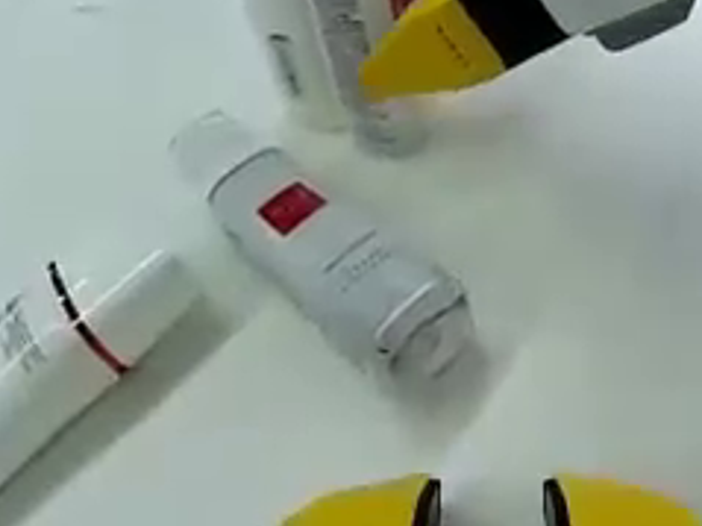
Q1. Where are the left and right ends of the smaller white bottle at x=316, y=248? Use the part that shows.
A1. x=189, y=123 and x=450, y=368

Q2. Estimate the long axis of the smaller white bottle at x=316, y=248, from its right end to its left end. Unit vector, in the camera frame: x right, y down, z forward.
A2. (-0.58, -0.51, 0.63)

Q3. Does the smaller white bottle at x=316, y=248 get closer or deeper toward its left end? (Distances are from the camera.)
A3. deeper

